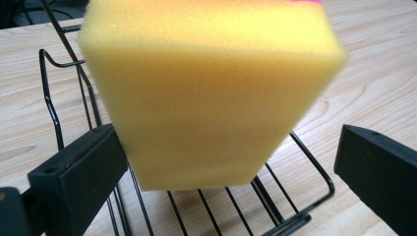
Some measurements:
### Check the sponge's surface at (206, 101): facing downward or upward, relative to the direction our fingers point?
Down.

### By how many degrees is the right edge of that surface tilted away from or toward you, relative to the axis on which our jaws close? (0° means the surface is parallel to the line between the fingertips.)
1 degree away.

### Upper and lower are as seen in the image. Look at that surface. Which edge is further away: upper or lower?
Lower.

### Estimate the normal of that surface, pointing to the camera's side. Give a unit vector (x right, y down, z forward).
x=0.01, y=0.82, z=-0.58

